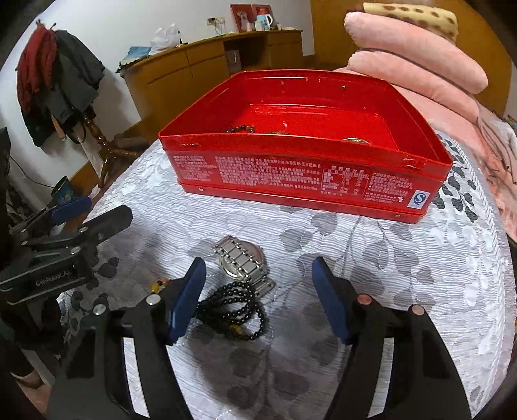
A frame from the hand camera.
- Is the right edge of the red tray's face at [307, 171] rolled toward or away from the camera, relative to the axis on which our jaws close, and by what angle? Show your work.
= Normal (right, down, forward): (-0.27, 0.77, -0.58)
Line between the fingertips: (1.00, 0.00, 0.00)
Result: 15 degrees toward the camera
